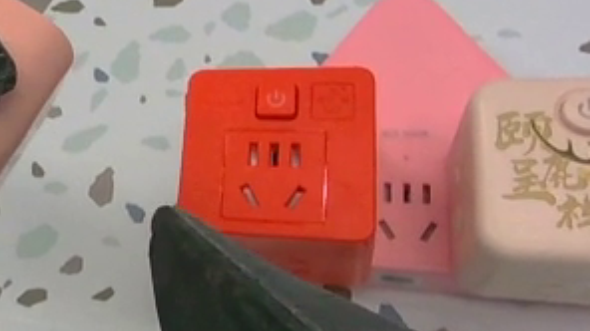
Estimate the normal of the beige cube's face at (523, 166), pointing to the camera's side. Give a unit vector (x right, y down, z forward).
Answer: [-0.08, -0.33, -0.94]
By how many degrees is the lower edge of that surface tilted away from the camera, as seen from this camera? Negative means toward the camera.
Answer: -19
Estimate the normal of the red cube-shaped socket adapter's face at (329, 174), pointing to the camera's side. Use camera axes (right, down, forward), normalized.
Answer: [-0.05, -0.36, -0.93]
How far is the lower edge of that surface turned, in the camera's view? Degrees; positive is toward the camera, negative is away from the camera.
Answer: 20
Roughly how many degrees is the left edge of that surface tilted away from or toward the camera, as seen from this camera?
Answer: Away from the camera by 1°
